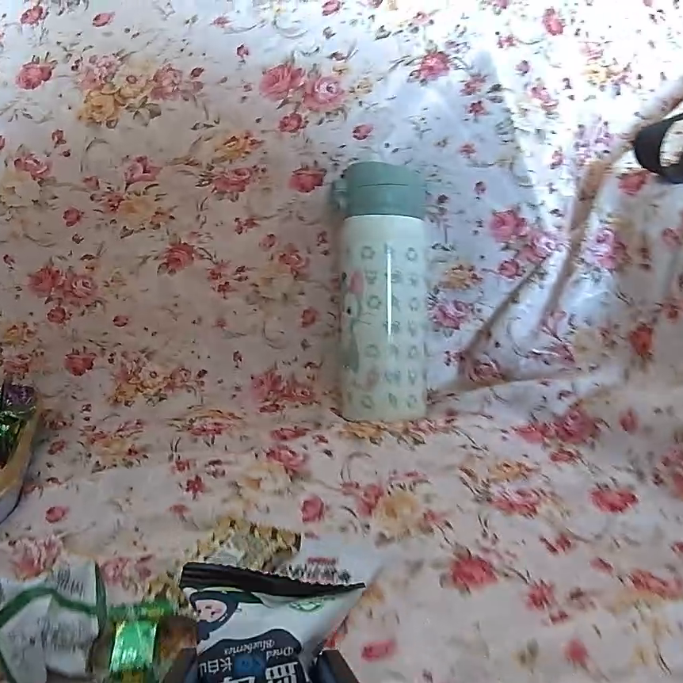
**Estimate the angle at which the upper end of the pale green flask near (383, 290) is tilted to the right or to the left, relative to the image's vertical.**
1° left

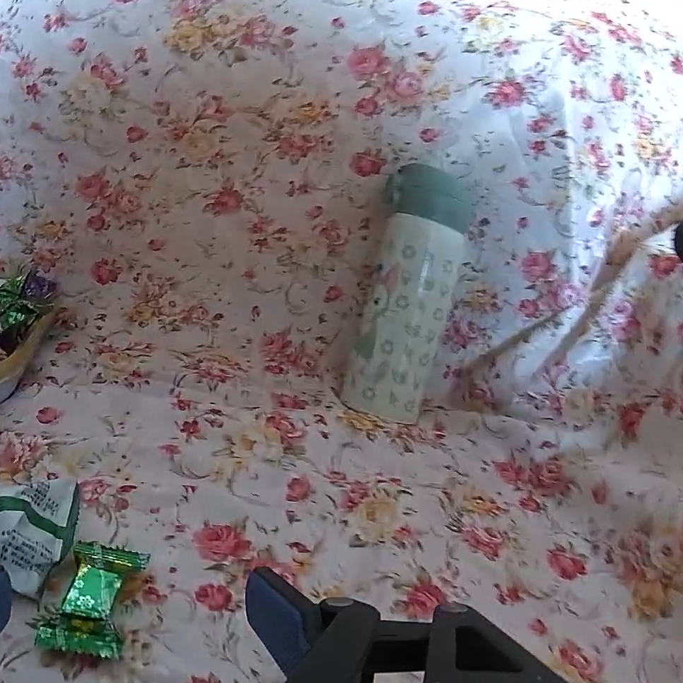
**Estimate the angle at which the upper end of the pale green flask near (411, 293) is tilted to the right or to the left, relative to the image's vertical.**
15° right

